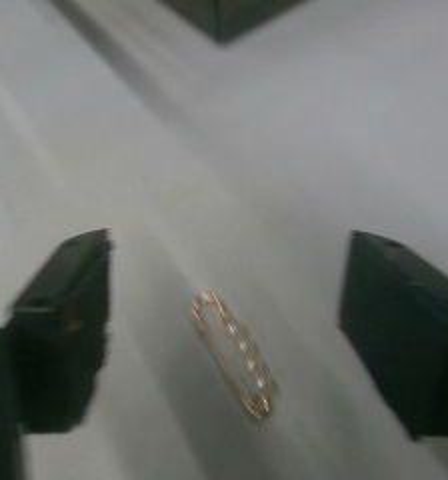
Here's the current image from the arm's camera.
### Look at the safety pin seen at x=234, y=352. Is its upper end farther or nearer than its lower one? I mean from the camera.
Farther

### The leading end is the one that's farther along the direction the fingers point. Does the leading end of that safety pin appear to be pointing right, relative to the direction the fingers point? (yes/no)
No

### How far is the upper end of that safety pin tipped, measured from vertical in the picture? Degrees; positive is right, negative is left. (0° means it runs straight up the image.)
-32

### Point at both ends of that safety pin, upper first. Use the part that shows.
x=198, y=295 and x=272, y=414

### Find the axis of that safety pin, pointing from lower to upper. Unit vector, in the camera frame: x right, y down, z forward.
x=-0.52, y=-0.72, z=0.46

